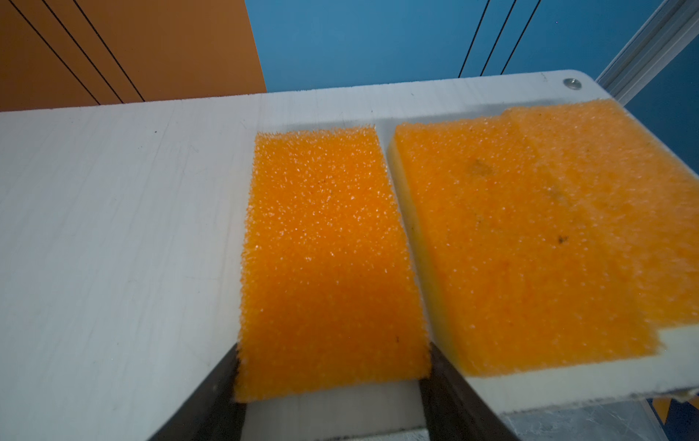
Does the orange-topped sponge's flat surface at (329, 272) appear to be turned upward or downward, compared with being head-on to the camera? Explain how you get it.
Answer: Normal (right, down, forward): x=0.06, y=-0.49, z=-0.87
Result: up
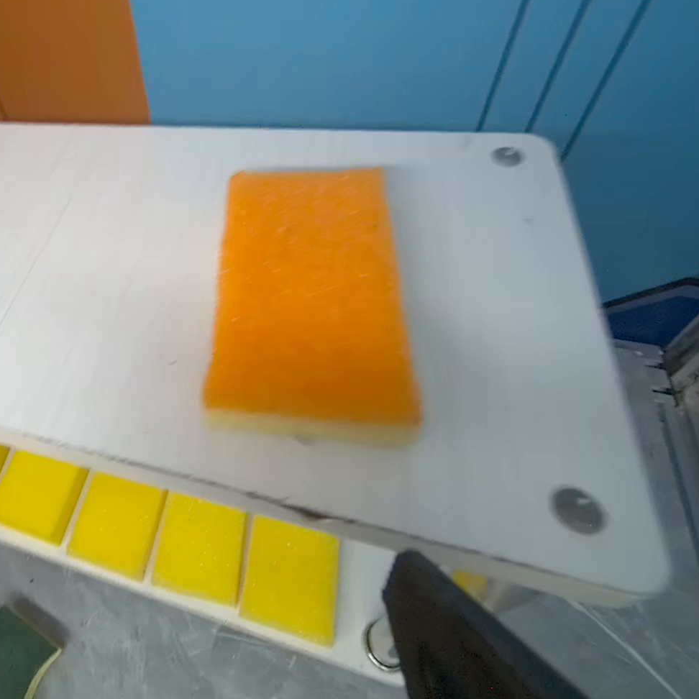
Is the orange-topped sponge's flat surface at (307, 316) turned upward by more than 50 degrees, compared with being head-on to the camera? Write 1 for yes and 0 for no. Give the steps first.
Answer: Normal (right, down, forward): x=0.14, y=-0.55, z=-0.83
Result: 0
